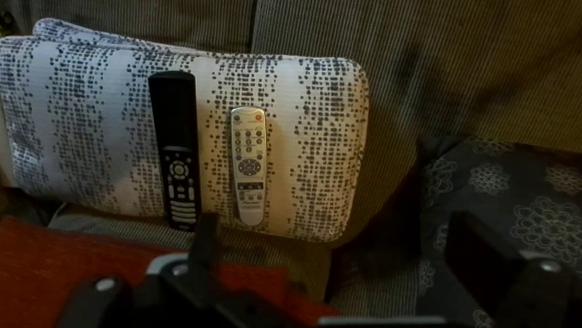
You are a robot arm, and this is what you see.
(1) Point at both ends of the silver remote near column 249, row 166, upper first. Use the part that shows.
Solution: column 248, row 106 and column 250, row 225
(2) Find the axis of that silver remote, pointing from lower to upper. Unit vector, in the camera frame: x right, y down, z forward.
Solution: x=0.02, y=-0.96, z=-0.29
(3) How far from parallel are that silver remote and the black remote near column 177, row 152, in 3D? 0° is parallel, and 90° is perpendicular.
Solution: 6 deg.
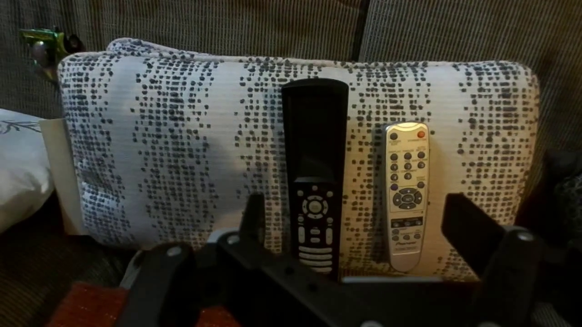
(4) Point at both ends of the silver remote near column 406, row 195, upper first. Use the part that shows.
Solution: column 407, row 122 and column 404, row 272
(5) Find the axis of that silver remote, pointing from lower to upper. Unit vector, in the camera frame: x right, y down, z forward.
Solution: x=-0.06, y=-0.97, z=-0.22
